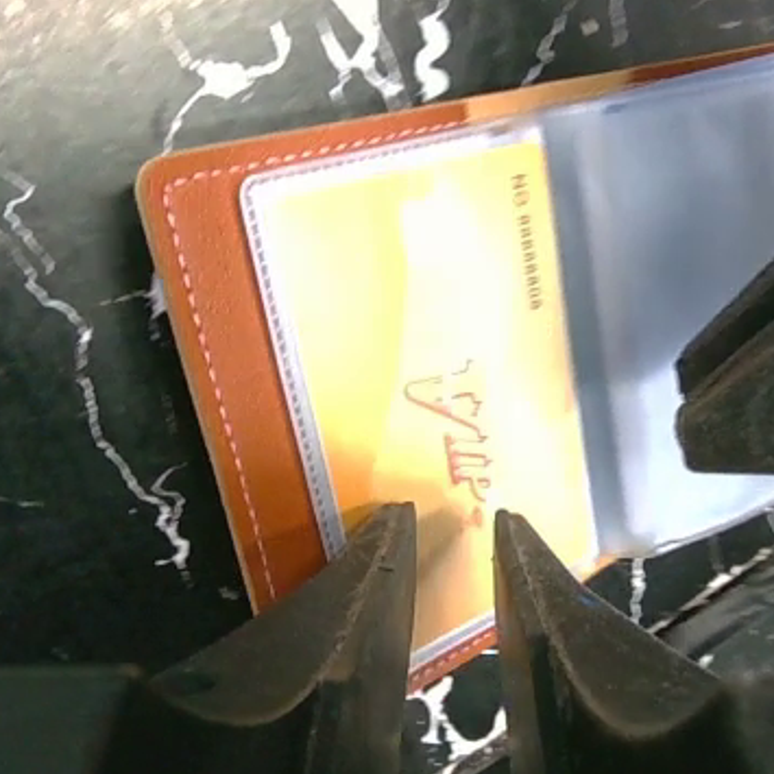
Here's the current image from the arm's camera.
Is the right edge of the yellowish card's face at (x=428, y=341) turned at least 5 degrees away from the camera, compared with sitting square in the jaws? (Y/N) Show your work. Normal (right, down, forward): [0.39, 0.19, -0.90]
Line between the fingertips: [1.00, 0.01, -0.08]
Result: Y
